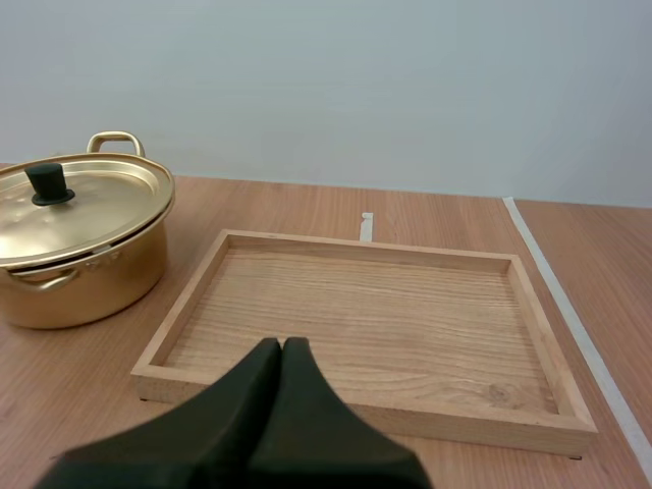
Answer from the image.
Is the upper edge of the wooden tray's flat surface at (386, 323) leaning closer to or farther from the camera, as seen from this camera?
Farther
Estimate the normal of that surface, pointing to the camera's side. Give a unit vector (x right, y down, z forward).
x=0.01, y=-0.82, z=-0.58
